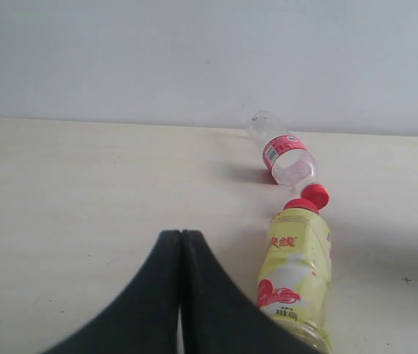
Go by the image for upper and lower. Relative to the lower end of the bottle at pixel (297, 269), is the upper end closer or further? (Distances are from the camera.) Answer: Further
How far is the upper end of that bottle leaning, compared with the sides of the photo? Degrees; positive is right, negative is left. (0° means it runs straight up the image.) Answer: 3
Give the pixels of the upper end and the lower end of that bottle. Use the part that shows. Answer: (301, 198) and (293, 347)
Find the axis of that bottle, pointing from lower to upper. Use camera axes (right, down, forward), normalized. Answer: (0.25, -0.49, 0.84)
